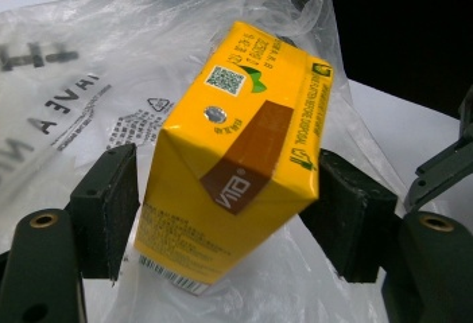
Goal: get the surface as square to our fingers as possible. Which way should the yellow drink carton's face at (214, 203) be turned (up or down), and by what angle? turn it up by 28 degrees
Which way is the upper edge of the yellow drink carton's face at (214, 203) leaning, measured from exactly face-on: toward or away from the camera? toward the camera
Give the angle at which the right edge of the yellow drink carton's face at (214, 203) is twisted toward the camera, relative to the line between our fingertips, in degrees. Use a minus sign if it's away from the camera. 20
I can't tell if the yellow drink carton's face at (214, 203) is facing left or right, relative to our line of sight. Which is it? left
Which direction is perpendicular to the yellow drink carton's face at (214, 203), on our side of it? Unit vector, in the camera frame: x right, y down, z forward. [-0.24, 0.68, -0.69]
